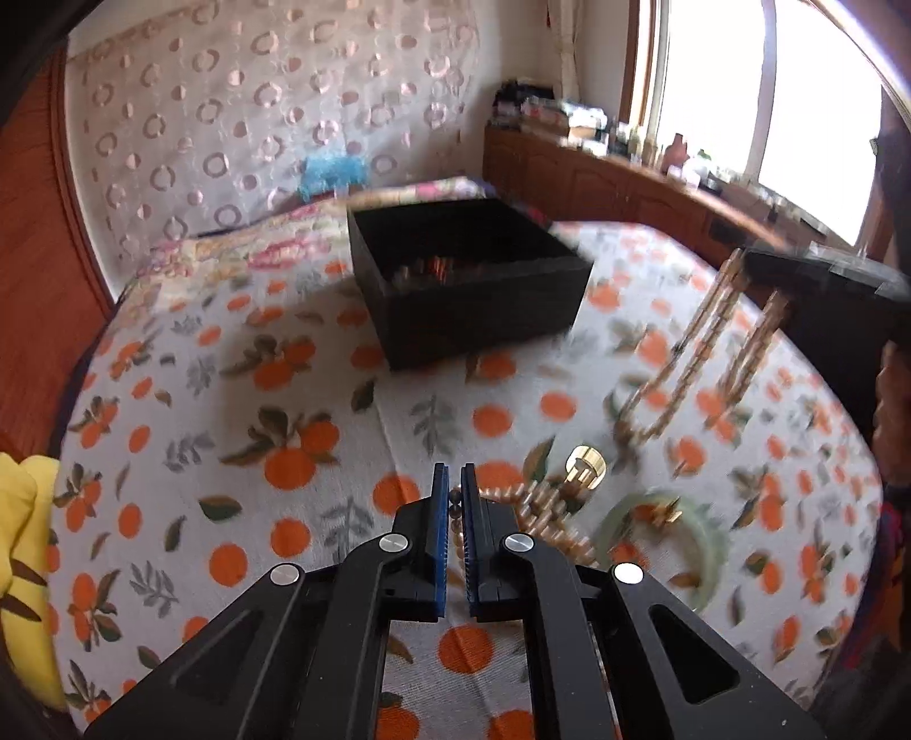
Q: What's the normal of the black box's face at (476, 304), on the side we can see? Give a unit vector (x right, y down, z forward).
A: (0.38, 0.68, -0.62)
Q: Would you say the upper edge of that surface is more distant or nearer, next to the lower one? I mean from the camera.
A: nearer
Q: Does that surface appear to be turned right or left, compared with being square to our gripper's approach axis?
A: right
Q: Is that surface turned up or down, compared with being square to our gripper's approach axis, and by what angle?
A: 35° down
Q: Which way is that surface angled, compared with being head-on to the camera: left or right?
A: right
